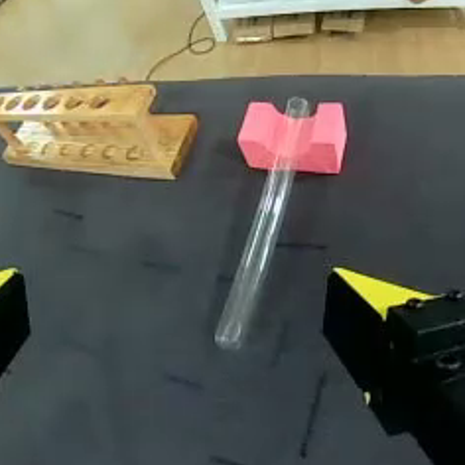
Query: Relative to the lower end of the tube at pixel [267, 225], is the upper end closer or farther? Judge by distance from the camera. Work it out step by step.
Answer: Ends: upper [300, 98]; lower [227, 349]
Axis, lower to upper (right, down, forward): (0.29, -0.91, 0.29)
Result: Farther
